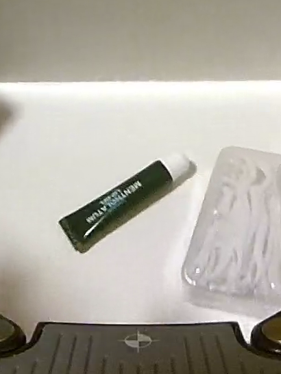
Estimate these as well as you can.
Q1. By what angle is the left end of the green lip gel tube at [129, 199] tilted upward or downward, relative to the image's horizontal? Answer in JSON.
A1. {"direction": "down", "degrees": 34}

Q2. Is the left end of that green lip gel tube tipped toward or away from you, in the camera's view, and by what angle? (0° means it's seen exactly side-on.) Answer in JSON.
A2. {"direction": "toward", "degrees": 7}

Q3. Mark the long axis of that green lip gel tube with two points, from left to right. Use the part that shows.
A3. [67, 239] and [190, 157]

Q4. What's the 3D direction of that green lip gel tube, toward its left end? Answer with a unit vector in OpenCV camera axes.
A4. (-0.82, 0.56, -0.15)

